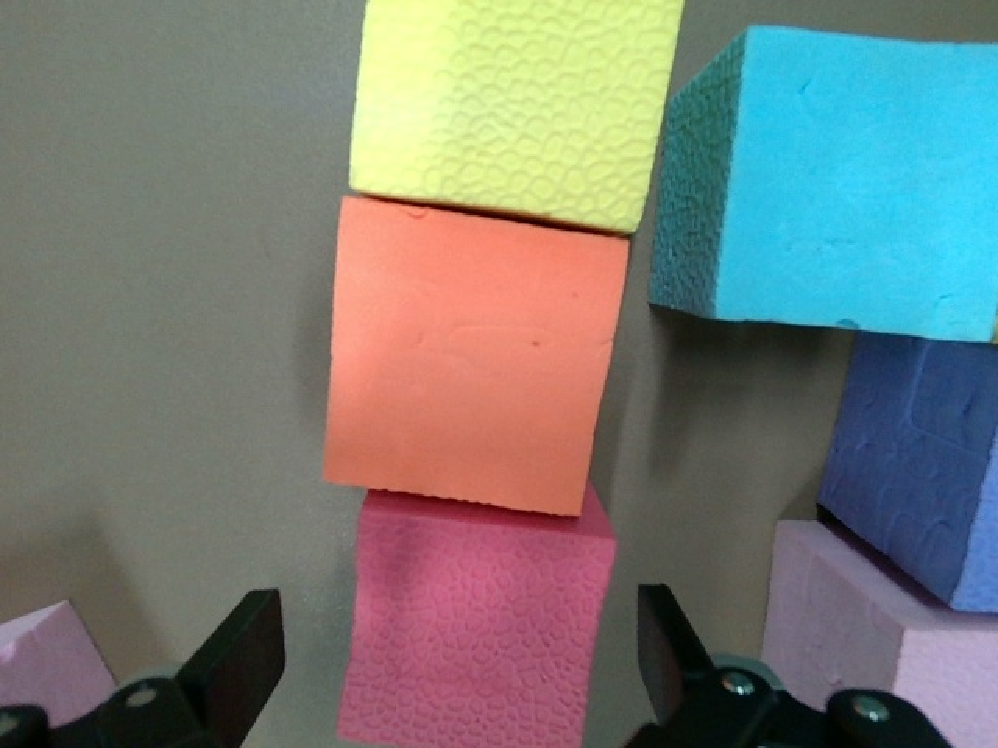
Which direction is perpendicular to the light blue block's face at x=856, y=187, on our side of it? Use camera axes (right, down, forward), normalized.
(0.00, 0.21, -0.98)
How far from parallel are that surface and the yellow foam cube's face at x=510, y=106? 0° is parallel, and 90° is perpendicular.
1°
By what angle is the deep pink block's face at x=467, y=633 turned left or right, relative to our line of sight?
4° left
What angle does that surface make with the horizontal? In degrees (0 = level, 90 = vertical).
1°
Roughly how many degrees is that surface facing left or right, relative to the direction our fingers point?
1° left
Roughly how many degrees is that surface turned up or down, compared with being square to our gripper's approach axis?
4° down
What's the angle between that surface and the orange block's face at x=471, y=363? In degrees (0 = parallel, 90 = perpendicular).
2°
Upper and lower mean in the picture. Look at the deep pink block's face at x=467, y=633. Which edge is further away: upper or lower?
lower
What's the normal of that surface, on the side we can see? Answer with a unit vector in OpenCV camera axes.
(-0.01, 0.17, -0.98)
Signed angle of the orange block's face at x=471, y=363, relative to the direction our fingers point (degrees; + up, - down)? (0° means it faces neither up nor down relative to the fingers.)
-5
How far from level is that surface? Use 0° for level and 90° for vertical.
2°
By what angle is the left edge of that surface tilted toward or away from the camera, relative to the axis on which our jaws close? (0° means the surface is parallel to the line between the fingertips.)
0°
